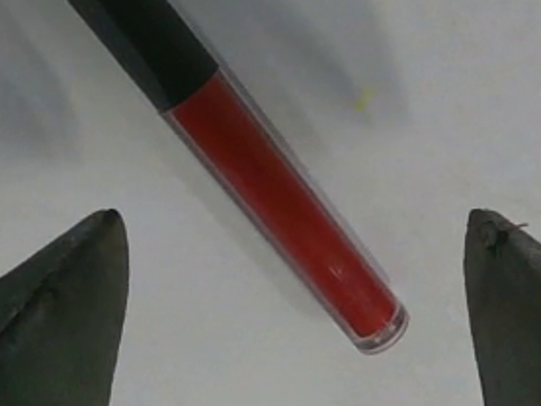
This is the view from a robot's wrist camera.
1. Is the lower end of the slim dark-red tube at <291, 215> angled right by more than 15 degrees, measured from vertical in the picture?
Yes.
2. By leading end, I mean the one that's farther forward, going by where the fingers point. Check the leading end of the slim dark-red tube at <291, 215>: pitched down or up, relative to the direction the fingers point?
Up.
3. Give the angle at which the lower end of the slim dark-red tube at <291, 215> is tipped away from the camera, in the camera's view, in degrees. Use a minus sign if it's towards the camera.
24
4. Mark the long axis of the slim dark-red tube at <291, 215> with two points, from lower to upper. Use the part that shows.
<393, 342> and <192, 91>
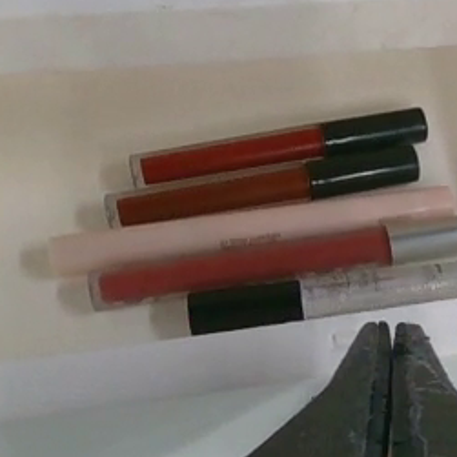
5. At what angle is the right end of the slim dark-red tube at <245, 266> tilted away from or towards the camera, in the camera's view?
0 degrees.
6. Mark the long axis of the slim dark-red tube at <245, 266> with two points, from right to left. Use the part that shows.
<389, 243> and <90, 291>
